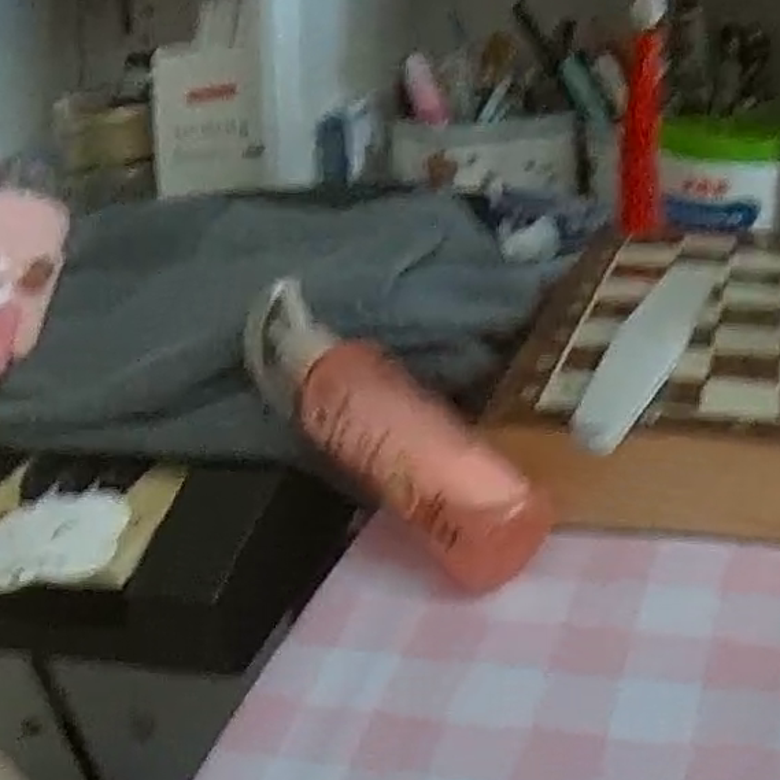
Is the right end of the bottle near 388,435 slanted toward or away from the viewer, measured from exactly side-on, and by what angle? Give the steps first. Ends: right 532,558; left 247,313
Axis, left to right (right, down, forward): (0.62, 0.51, -0.59)
Result: Toward by 36 deg
